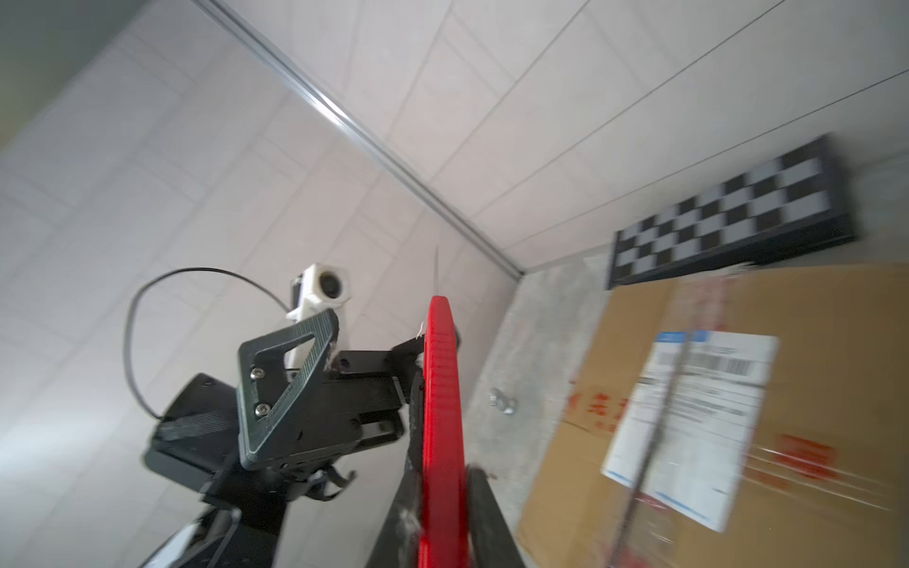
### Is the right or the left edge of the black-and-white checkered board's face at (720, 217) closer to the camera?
right

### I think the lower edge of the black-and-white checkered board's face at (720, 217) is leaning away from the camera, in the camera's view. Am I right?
no

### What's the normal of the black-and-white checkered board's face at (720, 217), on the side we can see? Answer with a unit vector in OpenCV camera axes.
[-0.76, -0.56, -0.33]

